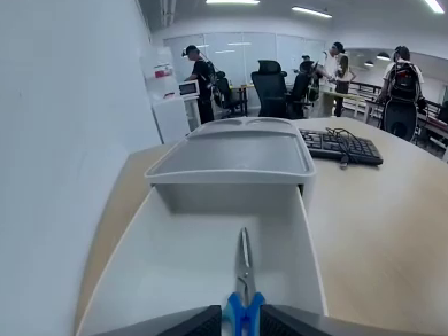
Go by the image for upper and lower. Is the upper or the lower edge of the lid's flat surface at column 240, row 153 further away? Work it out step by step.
Normal (right, down, forward): [-0.13, -0.89, -0.44]
Result: the upper edge

